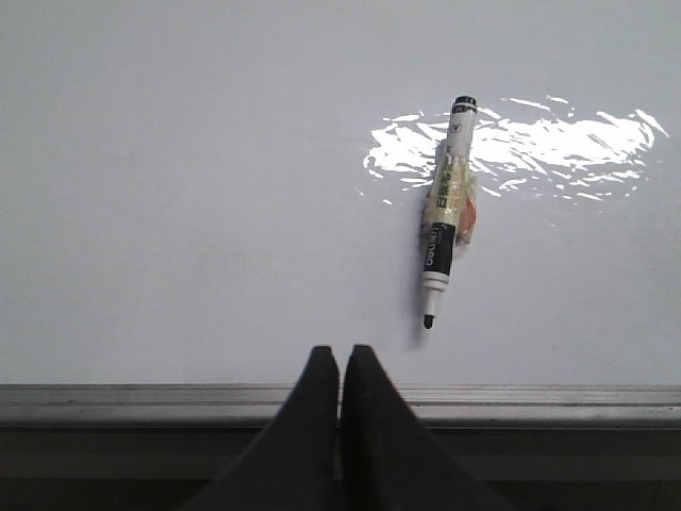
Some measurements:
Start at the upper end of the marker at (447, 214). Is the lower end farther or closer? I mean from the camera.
closer
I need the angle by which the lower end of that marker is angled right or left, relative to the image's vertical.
left by 10 degrees
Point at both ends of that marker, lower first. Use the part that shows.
(428, 328) and (467, 96)
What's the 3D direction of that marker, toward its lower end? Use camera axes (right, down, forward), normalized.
(-0.21, 0.95, -0.22)
